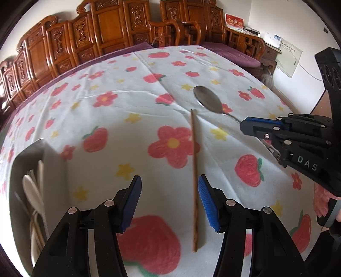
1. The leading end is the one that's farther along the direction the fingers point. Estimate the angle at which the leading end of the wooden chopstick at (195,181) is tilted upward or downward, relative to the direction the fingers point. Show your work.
Ends: upper (191,109); lower (194,252)
Axis, lower to upper (right, down, forward): (0.05, -0.81, 0.58)
Fingers: (-0.01, -0.22, 0.98)
Result: up by 42°
